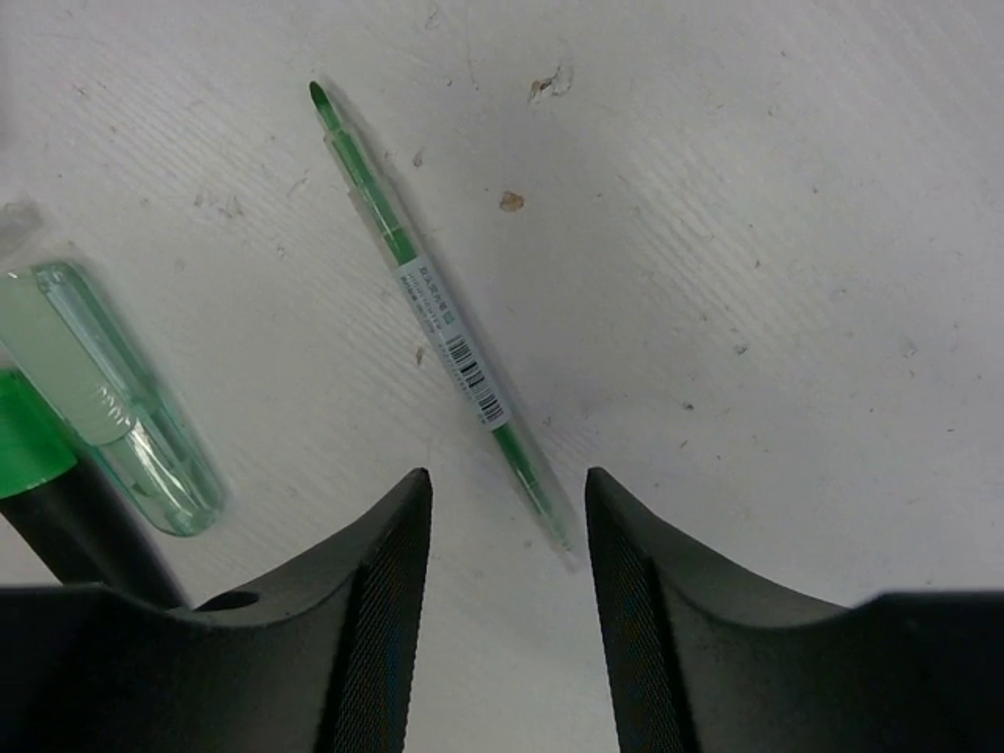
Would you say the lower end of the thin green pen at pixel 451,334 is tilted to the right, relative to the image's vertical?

Yes.

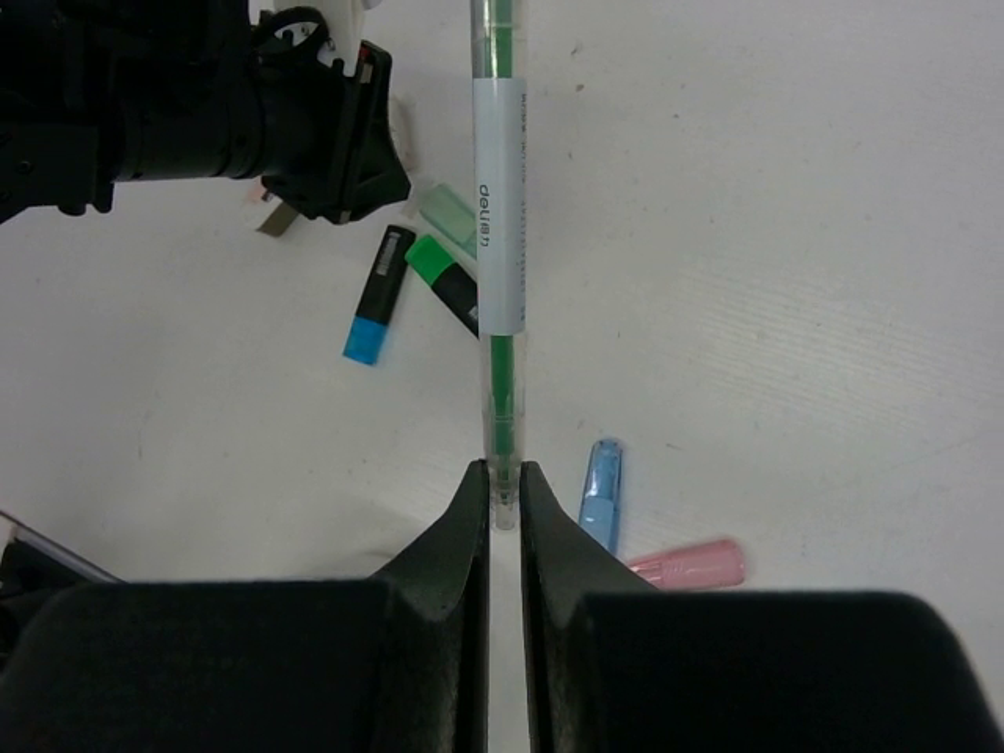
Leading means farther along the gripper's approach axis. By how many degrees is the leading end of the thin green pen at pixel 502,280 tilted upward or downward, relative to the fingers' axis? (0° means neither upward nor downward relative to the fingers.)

63° up.

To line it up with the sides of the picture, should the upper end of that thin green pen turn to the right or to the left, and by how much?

Turn it 1° right.

